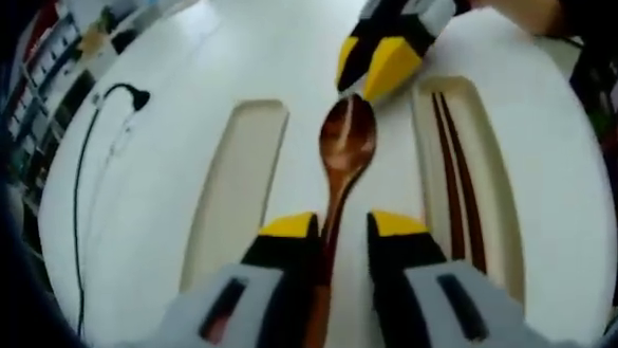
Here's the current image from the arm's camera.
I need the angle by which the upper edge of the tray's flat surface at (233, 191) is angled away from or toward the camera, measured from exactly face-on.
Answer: away by 25 degrees
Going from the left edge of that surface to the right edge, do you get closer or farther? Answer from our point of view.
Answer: closer
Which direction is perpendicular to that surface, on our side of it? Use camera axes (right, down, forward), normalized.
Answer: (-0.22, -0.43, -0.88)
